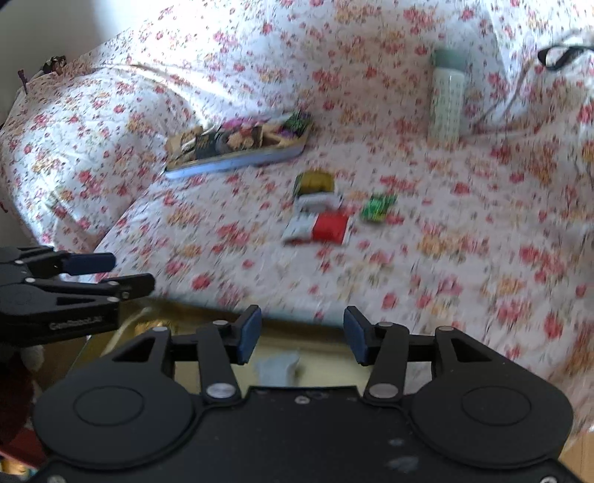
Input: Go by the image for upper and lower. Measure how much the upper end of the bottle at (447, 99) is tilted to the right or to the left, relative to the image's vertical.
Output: To the right by 5°
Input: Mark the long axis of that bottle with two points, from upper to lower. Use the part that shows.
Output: (450, 49) and (442, 149)
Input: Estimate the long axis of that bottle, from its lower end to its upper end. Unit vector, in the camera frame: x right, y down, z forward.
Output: [-0.02, -0.85, -0.52]
